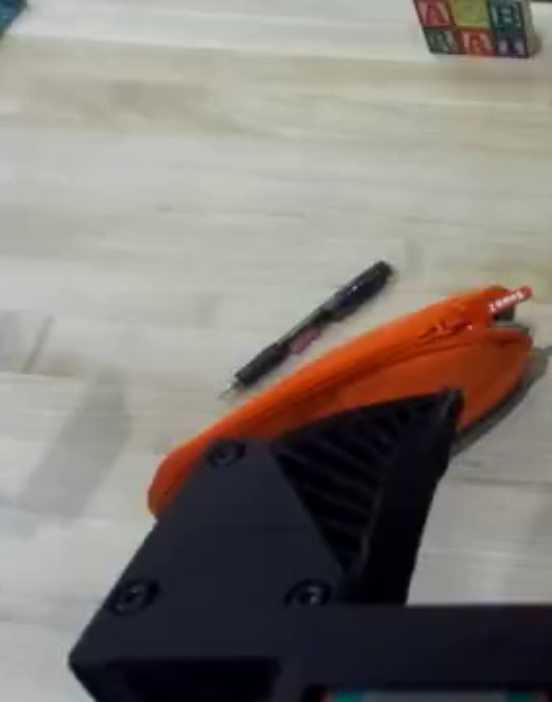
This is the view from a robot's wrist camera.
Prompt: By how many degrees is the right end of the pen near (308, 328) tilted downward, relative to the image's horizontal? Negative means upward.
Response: -38

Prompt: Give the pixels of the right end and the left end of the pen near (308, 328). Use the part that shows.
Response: (389, 266) and (221, 396)

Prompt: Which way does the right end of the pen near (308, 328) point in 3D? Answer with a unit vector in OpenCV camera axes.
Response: (0.76, -0.65, -0.04)

